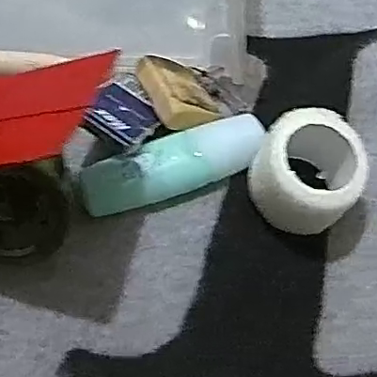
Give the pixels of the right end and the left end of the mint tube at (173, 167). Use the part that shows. (265, 131) and (79, 200)
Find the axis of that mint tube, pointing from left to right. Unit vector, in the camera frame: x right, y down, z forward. x=0.90, y=-0.35, z=0.24
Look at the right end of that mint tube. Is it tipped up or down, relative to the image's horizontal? up
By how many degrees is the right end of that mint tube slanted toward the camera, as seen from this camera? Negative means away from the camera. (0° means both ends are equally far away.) -14
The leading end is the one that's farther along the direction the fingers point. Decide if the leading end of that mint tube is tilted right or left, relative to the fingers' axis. right
